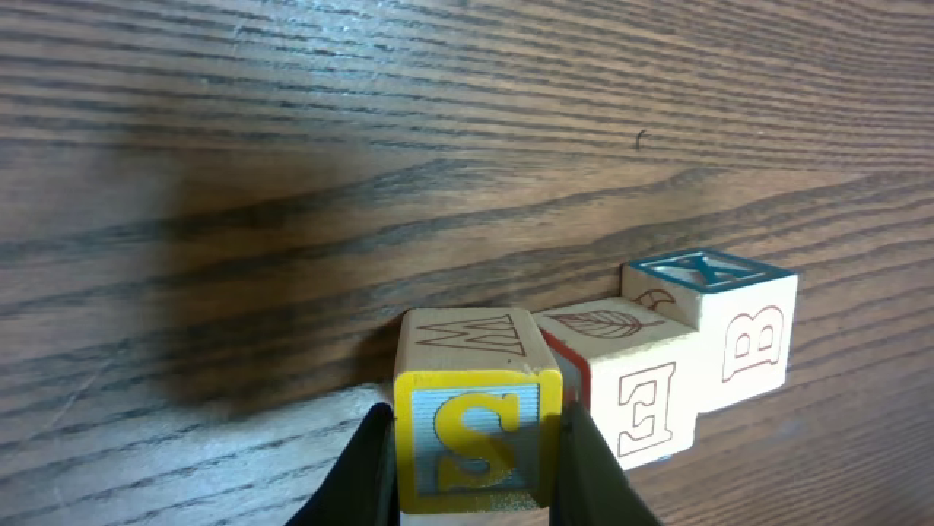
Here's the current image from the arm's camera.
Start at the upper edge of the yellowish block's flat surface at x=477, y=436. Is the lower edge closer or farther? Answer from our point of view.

Farther.

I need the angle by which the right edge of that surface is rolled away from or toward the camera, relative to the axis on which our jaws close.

6 degrees away from the camera.

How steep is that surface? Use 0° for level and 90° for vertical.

17 degrees.

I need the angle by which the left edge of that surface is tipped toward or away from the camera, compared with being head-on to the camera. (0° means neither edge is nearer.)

8 degrees toward the camera.

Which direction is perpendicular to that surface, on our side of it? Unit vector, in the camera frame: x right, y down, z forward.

[0.10, 0.13, -0.99]

